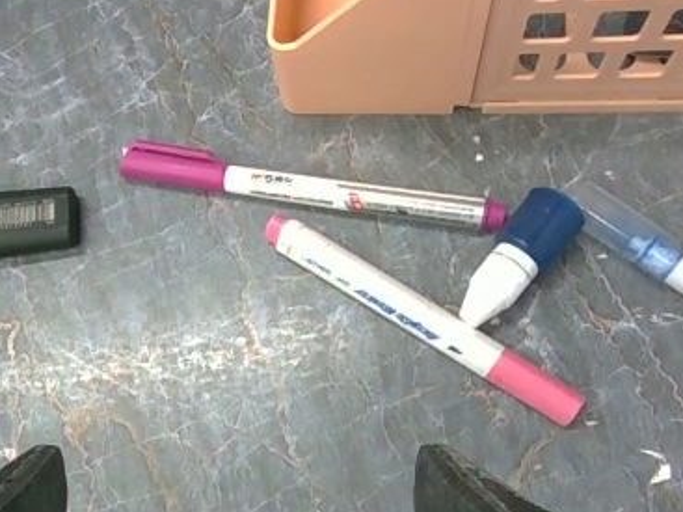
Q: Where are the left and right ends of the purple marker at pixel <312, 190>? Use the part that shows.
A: <121, 162> and <506, 220>
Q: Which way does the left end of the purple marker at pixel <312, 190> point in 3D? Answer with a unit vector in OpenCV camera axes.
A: [-0.98, -0.17, 0.11]
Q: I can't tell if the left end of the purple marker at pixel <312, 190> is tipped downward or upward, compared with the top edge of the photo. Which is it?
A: Up.
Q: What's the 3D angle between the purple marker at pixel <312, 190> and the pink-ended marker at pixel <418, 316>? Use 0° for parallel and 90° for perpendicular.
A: 23 degrees.
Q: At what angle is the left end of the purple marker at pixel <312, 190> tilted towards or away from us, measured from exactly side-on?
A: Away by 10 degrees.
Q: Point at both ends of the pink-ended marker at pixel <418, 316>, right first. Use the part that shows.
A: <576, 416> and <269, 222>
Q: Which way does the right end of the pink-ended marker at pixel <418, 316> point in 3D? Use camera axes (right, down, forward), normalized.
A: [0.83, 0.52, -0.22]
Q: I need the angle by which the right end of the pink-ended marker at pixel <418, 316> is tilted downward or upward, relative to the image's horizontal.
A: Down by 32 degrees.
